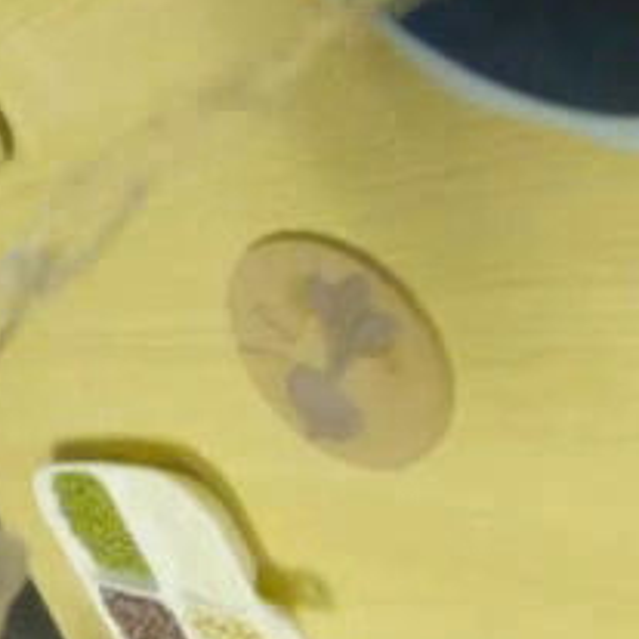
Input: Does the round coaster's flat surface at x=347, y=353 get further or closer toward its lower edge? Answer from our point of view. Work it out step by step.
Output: Normal (right, down, forward): x=-0.62, y=0.46, z=-0.64
Result: further
